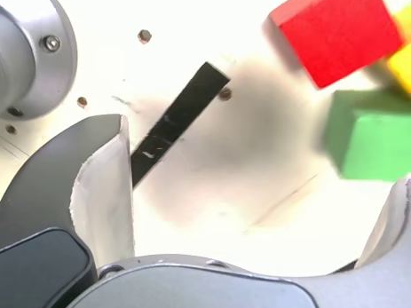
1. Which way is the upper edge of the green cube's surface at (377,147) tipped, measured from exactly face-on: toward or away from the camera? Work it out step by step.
Normal (right, down, forward): [-0.05, 0.44, -0.90]
Result: toward the camera
